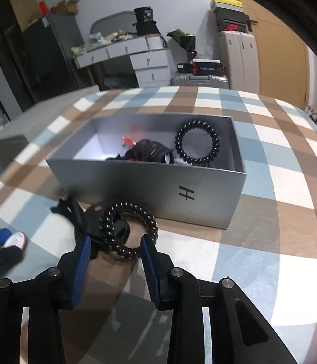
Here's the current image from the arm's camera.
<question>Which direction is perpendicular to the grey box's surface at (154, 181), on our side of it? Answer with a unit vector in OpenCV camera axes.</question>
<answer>[-0.24, 0.67, -0.70]</answer>
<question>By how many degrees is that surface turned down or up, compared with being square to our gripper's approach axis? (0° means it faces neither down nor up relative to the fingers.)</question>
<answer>Down by 36°</answer>
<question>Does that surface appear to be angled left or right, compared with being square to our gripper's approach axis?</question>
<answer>Left</answer>
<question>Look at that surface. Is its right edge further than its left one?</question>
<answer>No</answer>
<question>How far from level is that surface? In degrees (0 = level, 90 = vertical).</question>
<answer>89°</answer>
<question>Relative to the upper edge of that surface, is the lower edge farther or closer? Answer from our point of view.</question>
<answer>Farther</answer>
